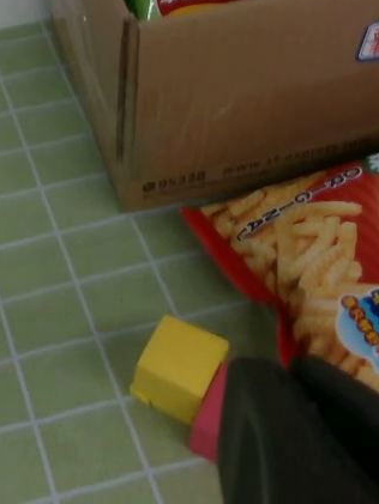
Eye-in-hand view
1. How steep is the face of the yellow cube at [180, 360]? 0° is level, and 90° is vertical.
1°.
